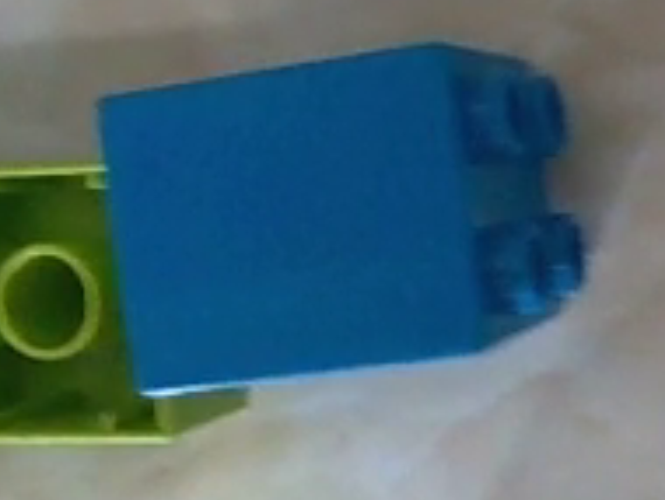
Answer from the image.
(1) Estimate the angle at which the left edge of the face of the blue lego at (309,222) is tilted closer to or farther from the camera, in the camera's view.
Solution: 24 deg farther from the camera.
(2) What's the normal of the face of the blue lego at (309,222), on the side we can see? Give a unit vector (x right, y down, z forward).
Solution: x=-0.40, y=0.06, z=-0.92
